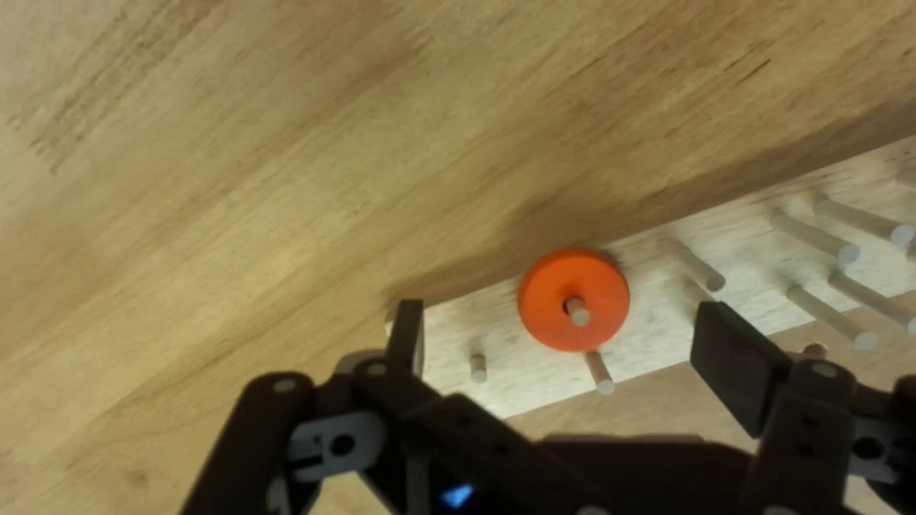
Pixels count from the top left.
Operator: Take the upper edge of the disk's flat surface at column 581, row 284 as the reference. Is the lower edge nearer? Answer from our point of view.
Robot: No.
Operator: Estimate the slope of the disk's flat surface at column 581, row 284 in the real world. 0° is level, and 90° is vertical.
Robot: 1 degree.
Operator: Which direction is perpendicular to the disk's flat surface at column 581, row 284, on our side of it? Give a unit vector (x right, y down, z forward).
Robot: [-0.03, 0.30, -0.95]
